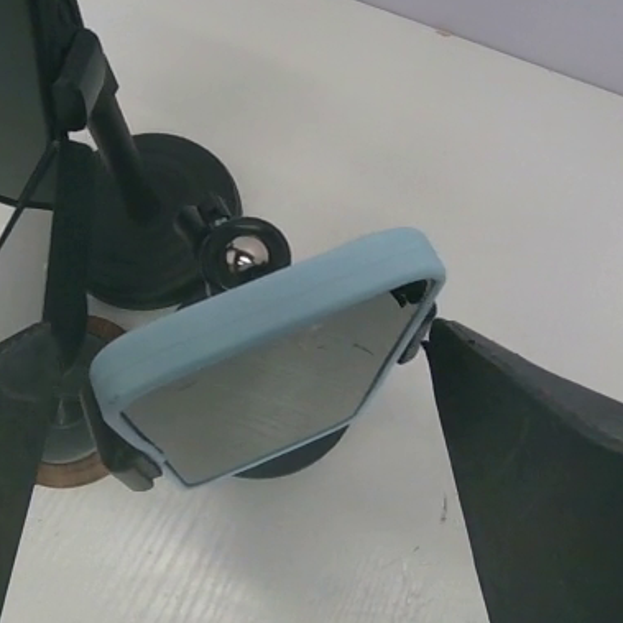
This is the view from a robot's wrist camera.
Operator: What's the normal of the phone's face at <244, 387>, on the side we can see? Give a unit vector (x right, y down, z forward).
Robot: [0.41, 0.86, -0.30]
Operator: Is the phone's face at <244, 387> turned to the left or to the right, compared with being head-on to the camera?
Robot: right
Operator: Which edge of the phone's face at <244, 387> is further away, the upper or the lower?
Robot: lower
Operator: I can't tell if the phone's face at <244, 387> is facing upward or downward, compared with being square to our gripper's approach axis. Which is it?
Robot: down
